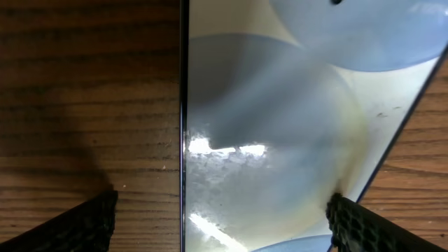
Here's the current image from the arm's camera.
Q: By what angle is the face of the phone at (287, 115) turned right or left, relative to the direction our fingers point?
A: 4° right
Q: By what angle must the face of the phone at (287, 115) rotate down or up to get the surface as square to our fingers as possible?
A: Turn it 3° up
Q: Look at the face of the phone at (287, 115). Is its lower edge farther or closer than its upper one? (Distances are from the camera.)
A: Farther
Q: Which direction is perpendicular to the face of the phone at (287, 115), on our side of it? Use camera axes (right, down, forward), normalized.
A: [0.06, 0.49, -0.87]
